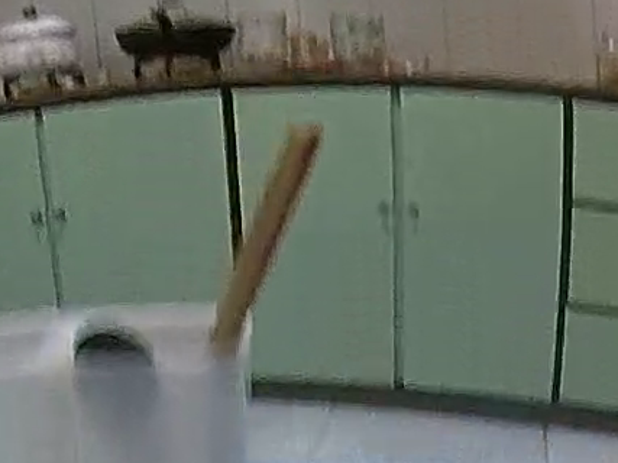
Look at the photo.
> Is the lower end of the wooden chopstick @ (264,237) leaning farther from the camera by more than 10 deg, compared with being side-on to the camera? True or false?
true
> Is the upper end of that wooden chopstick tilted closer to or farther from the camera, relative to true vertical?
closer
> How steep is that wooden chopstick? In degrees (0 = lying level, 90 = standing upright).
61 deg
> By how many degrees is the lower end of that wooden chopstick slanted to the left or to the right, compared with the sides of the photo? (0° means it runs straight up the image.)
left by 23 deg
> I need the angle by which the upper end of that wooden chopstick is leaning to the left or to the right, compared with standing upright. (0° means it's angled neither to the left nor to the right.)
right by 23 deg
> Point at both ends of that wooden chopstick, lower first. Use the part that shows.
(216,353) and (312,122)
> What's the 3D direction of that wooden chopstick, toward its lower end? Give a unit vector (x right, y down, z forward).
x=-0.37, y=0.83, z=0.42
